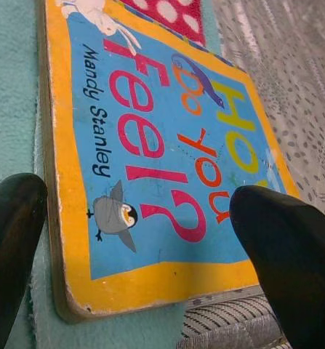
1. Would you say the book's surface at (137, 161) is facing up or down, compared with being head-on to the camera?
Up
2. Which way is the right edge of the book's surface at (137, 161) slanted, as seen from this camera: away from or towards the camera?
Away
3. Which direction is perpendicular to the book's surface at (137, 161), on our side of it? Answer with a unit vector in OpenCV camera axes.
x=0.67, y=-0.41, z=-0.62
